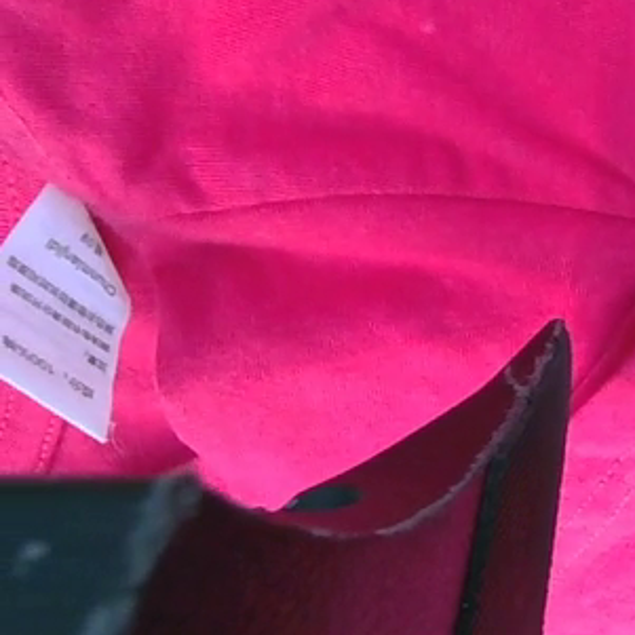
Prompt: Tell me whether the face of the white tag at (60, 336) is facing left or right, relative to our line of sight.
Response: Right.

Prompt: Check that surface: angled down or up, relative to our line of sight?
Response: Up.

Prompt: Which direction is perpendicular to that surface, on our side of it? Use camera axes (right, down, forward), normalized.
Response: [0.81, -0.34, -0.49]

